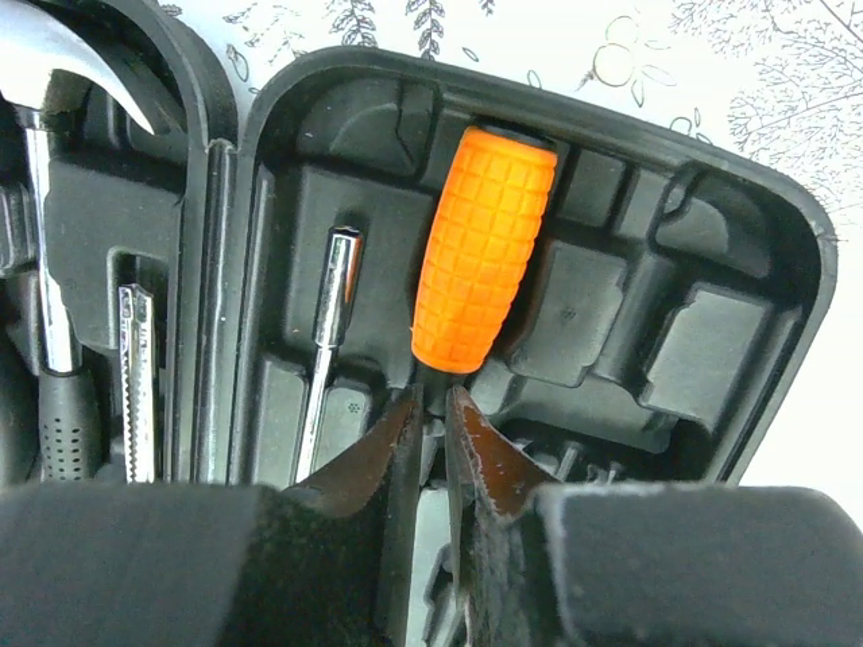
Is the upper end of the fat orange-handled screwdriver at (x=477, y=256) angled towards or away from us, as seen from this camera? towards
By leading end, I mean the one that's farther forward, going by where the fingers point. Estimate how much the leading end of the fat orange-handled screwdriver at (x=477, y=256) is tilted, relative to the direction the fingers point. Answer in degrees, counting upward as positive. 63
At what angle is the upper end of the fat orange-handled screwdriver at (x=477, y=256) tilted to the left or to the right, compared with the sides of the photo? 15° right
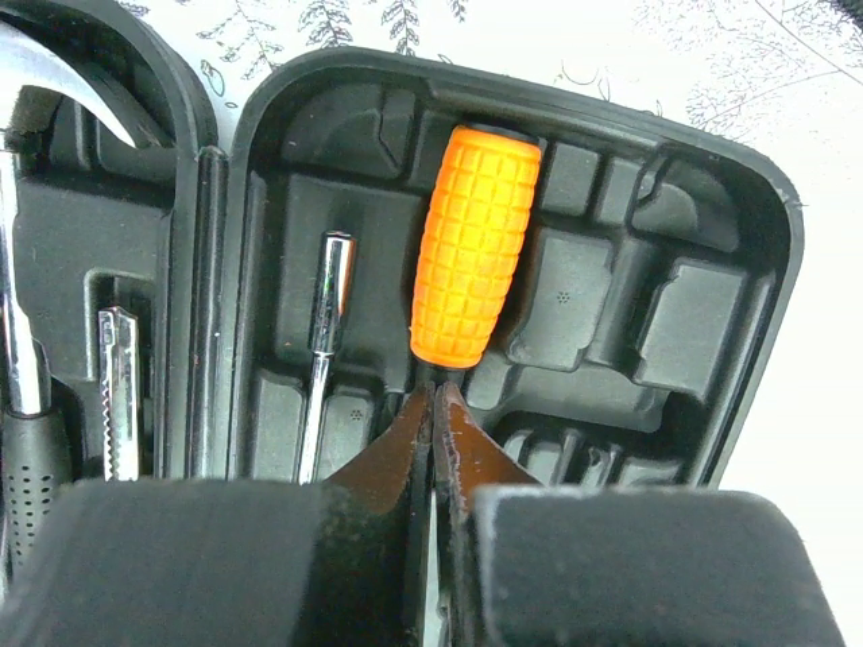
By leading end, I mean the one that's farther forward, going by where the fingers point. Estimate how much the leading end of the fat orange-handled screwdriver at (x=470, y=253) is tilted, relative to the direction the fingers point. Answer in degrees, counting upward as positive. 55
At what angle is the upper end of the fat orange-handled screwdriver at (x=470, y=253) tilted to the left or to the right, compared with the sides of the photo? 14° right
